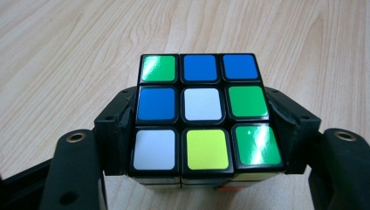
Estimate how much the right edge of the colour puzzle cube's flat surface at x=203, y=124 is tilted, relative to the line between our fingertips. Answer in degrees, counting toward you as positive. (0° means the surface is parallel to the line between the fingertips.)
1

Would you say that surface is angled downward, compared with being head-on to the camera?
no

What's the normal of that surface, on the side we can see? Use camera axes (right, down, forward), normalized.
(-0.02, -0.49, -0.87)

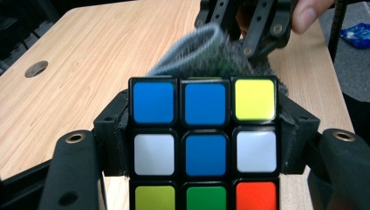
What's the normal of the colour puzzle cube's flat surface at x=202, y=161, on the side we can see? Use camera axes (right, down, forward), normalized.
(-0.01, -0.02, -1.00)

